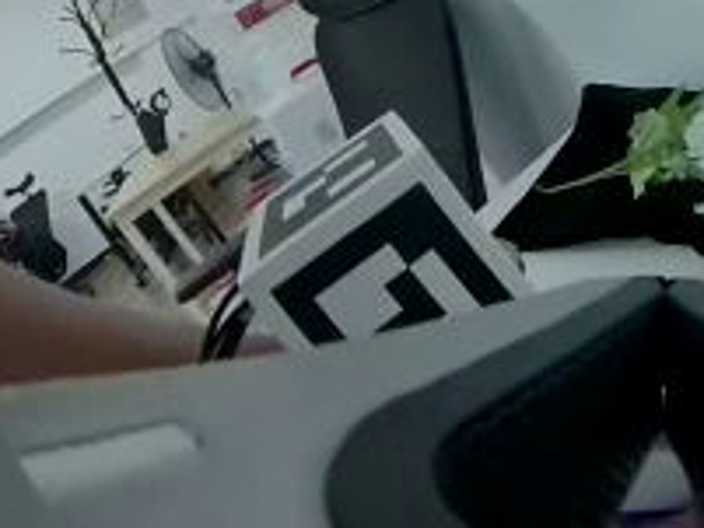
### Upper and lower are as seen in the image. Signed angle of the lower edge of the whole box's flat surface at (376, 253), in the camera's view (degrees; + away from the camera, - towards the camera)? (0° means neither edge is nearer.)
10

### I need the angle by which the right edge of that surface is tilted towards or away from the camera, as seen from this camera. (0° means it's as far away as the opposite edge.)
Towards the camera by 4 deg

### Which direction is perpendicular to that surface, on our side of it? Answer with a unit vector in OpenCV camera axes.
[-0.11, 0.19, -0.98]

